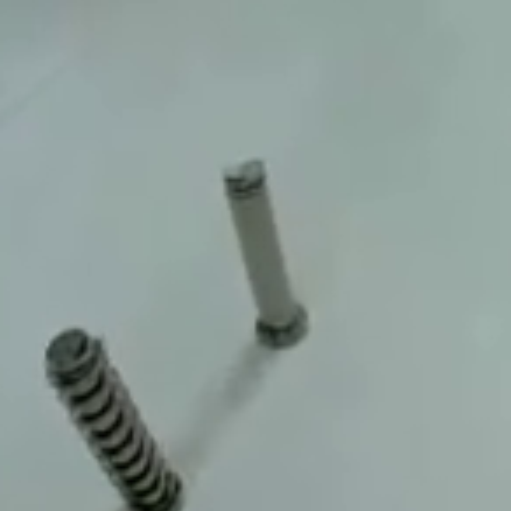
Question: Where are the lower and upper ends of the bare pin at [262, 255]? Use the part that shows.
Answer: [287, 346] and [241, 164]

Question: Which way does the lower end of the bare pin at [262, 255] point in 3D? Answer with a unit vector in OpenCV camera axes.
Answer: x=0.21, y=0.76, z=0.61

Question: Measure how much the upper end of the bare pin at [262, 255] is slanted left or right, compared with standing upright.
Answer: 1 degree right.

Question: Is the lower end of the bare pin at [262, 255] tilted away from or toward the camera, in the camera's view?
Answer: Away.

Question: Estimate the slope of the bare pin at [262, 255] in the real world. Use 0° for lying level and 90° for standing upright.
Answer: 89 degrees.

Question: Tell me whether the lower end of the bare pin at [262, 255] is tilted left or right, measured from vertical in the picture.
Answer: Right.

